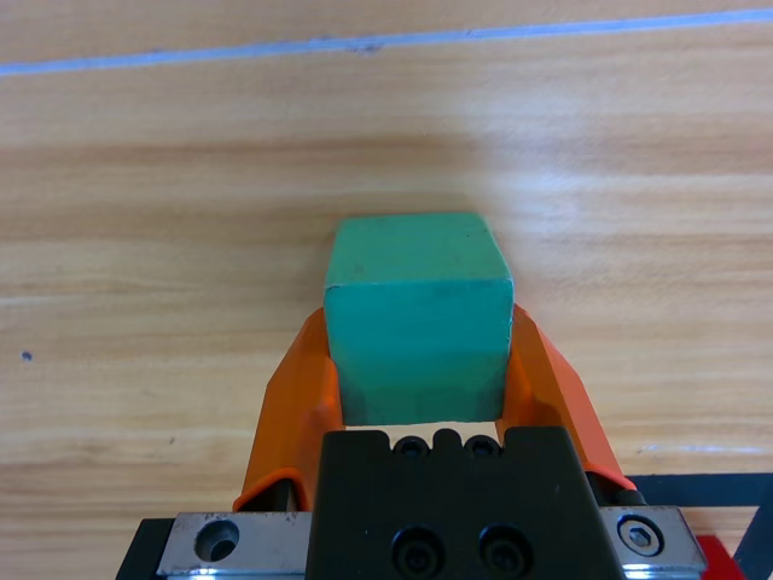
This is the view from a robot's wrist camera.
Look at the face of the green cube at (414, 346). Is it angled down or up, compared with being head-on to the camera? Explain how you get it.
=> Normal (right, down, forward): x=-0.01, y=0.47, z=-0.88
Result: down
